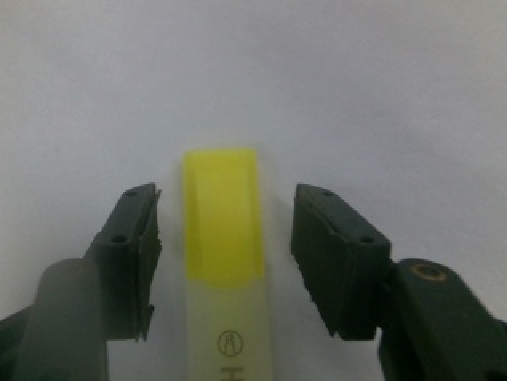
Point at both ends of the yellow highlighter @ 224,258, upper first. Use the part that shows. 223,150 and 225,380
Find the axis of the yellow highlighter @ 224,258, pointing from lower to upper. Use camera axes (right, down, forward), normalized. x=-0.01, y=-1.00, z=-0.03
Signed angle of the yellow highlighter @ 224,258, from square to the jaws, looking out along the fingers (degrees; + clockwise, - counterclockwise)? -1
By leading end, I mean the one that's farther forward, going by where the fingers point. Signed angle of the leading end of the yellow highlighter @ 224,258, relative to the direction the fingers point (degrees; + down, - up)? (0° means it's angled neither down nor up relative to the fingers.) -73
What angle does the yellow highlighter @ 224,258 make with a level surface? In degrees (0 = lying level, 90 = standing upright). 9°
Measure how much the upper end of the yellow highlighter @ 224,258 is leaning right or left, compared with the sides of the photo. 0°
